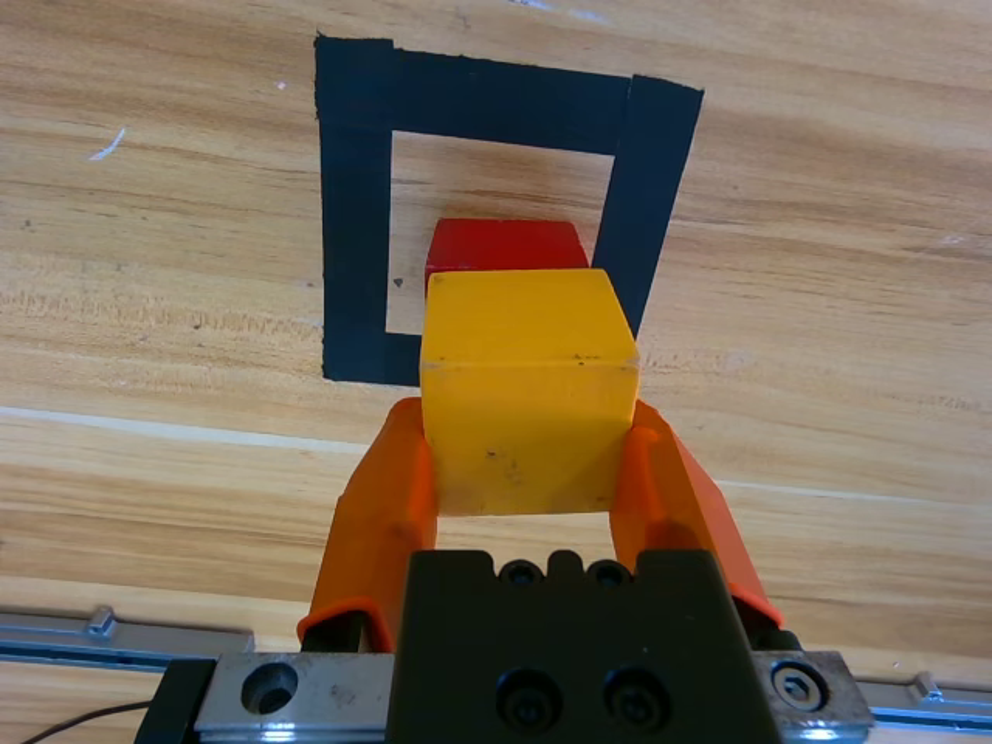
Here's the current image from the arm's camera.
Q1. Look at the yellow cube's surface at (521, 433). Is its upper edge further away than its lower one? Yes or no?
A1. No

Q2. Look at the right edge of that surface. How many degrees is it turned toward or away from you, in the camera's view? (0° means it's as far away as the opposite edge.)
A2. Away by 3°

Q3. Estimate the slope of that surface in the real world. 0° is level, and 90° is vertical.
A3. 4°

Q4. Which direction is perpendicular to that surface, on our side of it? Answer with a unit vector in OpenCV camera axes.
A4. [0.01, 0.56, -0.83]

